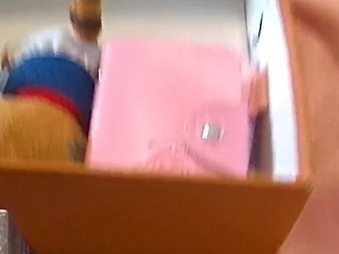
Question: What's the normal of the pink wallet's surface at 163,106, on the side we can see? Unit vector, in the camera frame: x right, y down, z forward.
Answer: (-0.03, -0.47, -0.88)

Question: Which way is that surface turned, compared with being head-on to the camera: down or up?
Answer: up

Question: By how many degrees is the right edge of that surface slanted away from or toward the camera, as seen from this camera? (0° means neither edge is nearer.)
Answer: toward by 3 degrees

